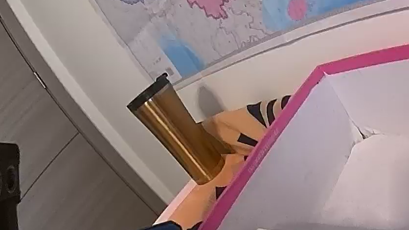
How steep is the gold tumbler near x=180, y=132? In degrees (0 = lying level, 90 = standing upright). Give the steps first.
Ends: upper x=143, y=89; lower x=217, y=175
Axis, lower to upper (right, down, forward): x=-0.60, y=-0.75, z=-0.28
Up: x=-0.64, y=-0.73, z=-0.23
Result: 86°
